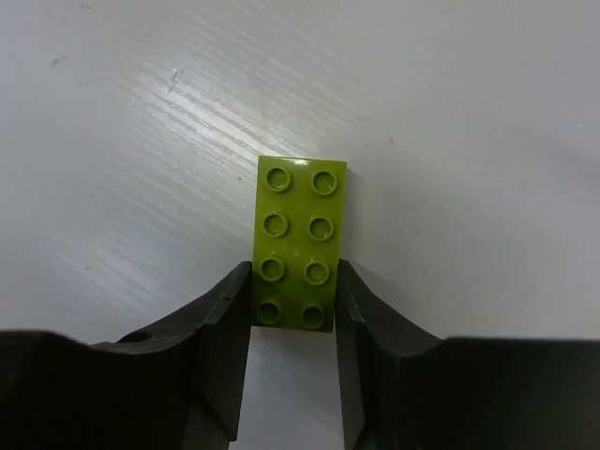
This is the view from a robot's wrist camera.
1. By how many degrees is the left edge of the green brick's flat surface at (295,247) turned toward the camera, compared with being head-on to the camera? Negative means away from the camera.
-4
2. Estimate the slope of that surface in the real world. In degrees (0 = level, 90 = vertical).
1 degree
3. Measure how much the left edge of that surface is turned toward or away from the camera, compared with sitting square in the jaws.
away from the camera by 2 degrees
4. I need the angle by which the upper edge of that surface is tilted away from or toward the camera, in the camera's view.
toward the camera by 7 degrees
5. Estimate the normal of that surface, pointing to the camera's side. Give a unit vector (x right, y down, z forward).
x=-0.06, y=0.06, z=-1.00
